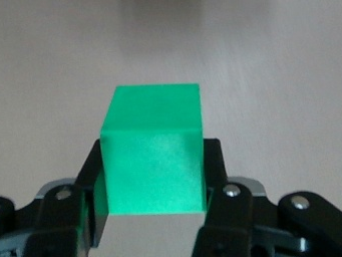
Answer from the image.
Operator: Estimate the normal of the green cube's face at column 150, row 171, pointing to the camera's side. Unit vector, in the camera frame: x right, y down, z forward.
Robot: (-0.05, 0.42, -0.90)
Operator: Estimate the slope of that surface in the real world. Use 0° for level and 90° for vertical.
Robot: 1 deg
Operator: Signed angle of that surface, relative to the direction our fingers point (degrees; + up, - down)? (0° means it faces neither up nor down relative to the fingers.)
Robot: -2
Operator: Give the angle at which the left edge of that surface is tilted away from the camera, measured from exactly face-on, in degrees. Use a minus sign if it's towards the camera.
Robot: 7
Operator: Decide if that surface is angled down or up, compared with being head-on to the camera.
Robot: Down
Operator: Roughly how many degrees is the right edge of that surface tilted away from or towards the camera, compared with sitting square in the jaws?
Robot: Towards by 2 deg
